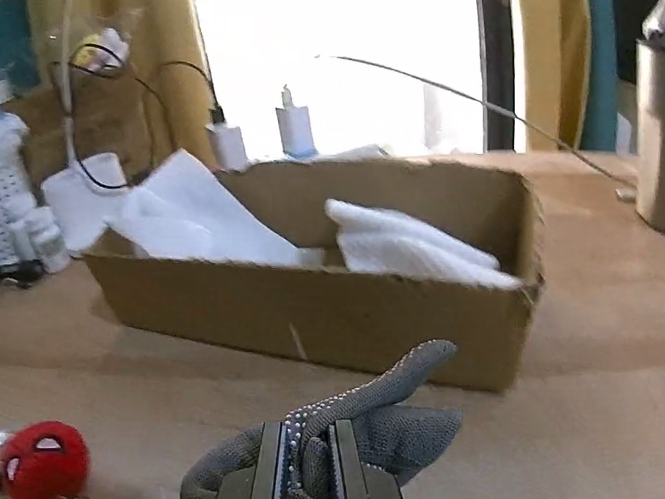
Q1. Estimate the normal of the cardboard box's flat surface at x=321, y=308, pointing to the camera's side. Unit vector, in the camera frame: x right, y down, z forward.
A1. x=-0.31, y=0.63, z=-0.71

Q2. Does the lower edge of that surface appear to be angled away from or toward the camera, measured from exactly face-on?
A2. away from the camera

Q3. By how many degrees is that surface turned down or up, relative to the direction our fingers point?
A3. down by 36 degrees

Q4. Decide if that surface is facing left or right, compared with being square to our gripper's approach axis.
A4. left

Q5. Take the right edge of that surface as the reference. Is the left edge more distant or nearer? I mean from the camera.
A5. more distant

